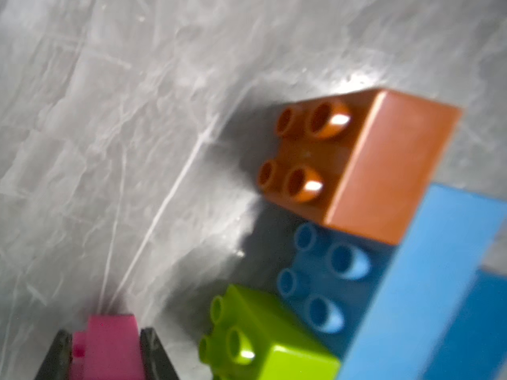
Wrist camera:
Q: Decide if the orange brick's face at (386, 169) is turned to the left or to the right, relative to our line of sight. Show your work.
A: Normal (right, down, forward): (0.39, 0.18, -0.90)
Result: right
